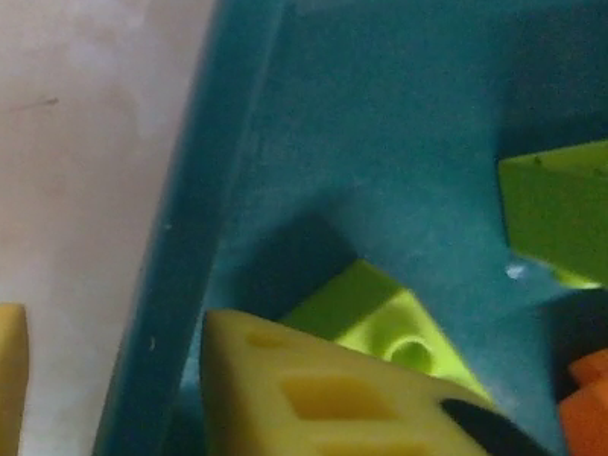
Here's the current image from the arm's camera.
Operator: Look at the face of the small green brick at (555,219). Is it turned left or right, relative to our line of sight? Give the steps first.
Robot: Normal (right, down, forward): (-0.92, 0.18, -0.36)
Result: left
